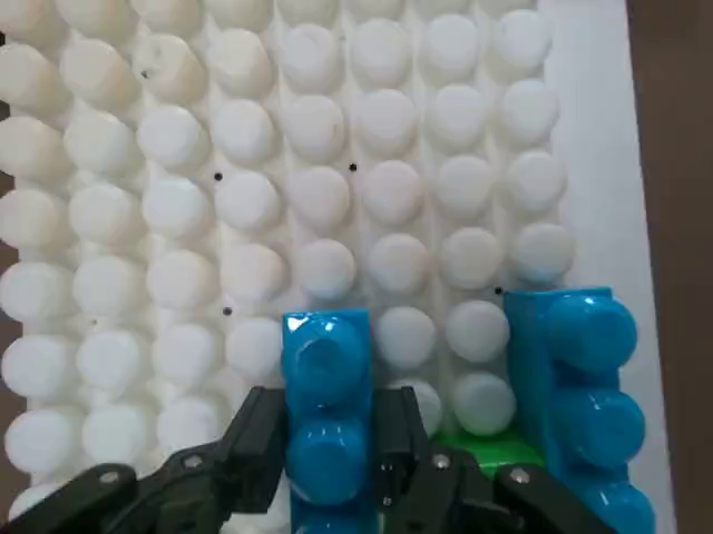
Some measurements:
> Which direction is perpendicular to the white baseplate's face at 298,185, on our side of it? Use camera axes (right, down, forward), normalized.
x=0.01, y=-0.04, z=-1.00
